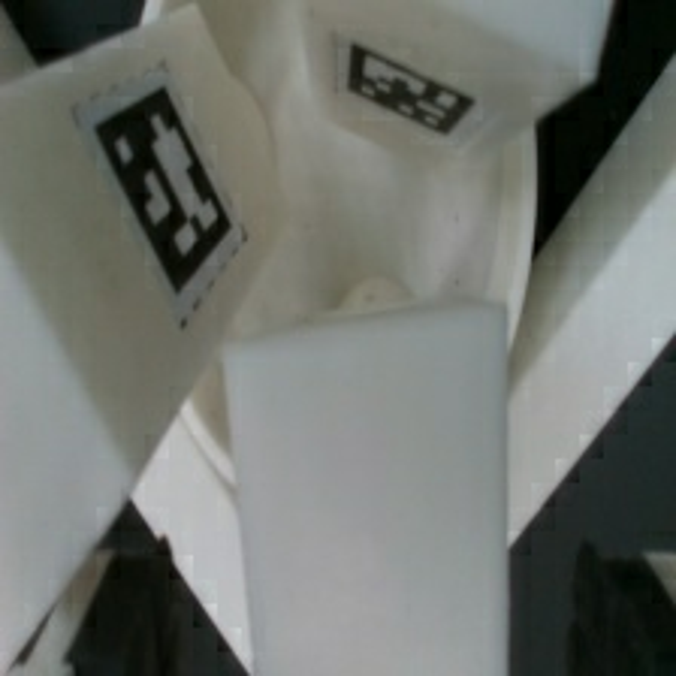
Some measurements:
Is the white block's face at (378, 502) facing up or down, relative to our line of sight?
Down.

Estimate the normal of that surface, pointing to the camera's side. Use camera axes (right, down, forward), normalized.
[-0.04, 0.30, -0.95]

